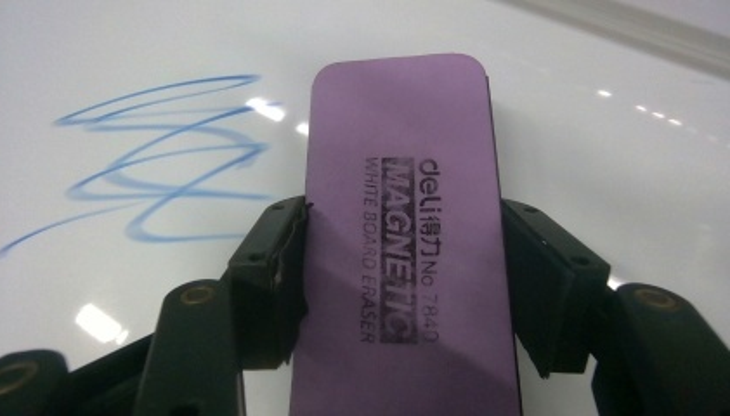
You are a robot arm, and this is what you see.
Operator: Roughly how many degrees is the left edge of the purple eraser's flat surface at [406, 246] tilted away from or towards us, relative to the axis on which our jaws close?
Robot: 7° away from us.
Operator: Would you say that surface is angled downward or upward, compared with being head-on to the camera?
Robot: Upward.
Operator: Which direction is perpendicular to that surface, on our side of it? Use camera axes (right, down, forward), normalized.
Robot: [-0.11, -0.24, -0.96]
